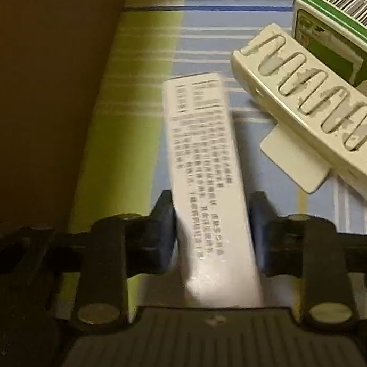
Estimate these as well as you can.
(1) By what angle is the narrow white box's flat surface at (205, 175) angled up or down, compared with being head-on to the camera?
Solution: 23 degrees up
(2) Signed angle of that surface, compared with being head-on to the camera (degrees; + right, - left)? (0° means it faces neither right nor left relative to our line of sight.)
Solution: -7
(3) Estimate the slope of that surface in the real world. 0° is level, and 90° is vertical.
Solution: 4 degrees
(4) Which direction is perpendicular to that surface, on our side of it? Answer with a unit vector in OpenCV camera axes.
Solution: (-0.16, -0.36, -0.92)
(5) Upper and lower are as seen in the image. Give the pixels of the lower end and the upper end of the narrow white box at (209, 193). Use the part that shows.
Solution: (225, 311) and (195, 74)
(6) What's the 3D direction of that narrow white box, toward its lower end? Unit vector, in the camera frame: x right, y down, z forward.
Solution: (0.08, 0.92, -0.37)
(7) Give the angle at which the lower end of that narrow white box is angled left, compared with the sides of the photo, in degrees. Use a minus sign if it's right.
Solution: -7
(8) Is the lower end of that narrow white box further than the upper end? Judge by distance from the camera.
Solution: nope
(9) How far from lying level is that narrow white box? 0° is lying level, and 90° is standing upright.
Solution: 4 degrees
